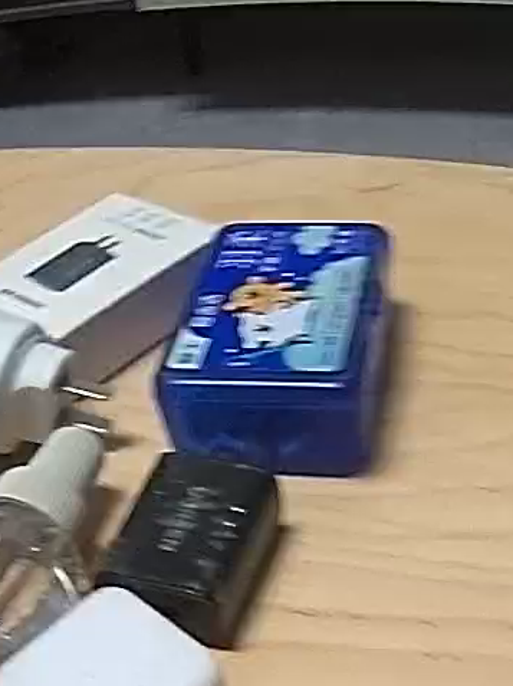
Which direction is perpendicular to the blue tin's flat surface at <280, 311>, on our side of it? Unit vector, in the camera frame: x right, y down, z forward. (-0.12, -0.80, -0.59)
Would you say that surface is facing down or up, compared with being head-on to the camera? Up.
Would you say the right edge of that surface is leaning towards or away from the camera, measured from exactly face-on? Towards the camera.
